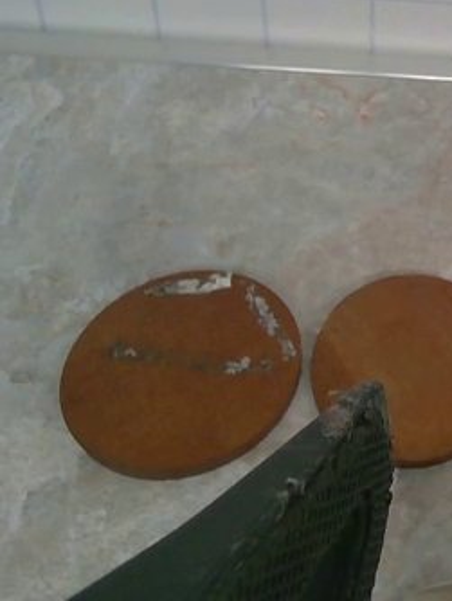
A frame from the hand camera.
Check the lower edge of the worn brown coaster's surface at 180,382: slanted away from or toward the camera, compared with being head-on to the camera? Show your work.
Normal (right, down, forward): (-0.14, -0.47, -0.87)
Result: Toward
